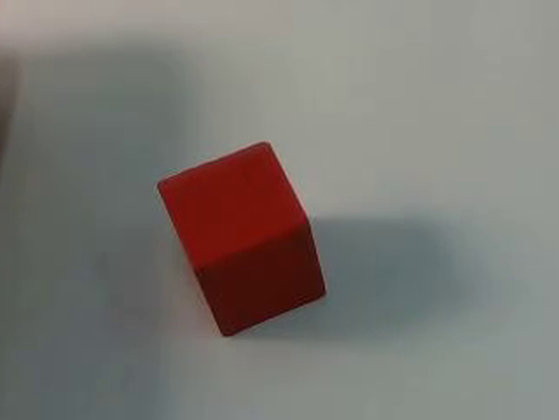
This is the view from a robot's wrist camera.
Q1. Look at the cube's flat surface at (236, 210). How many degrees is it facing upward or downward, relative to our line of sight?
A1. 40° up.

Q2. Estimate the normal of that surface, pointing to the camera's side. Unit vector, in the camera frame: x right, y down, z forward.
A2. (-0.16, -0.63, -0.76)

